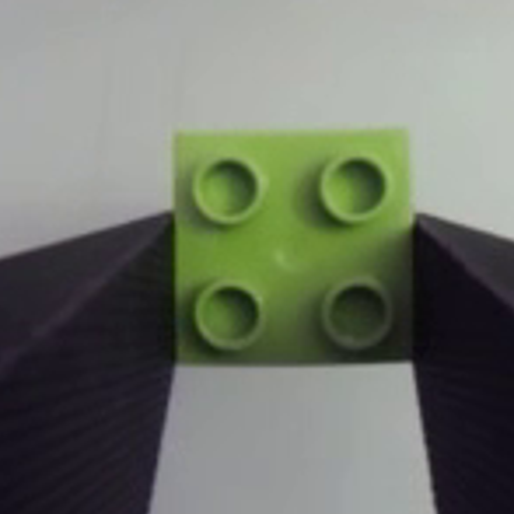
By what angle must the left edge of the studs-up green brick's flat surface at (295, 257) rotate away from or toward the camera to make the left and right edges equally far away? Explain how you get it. Normal (right, down, forward): x=-0.07, y=0.01, z=-1.00
Result: turn it 1 deg toward the camera
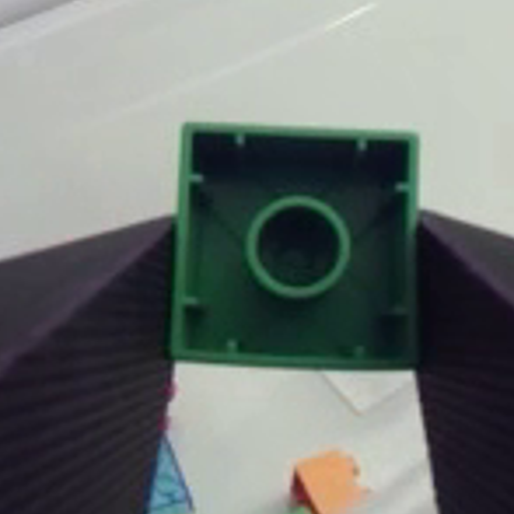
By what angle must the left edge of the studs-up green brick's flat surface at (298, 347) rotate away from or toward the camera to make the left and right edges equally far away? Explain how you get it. Normal (right, down, forward): x=-0.06, y=-0.18, z=-0.98
Result: 0 deg
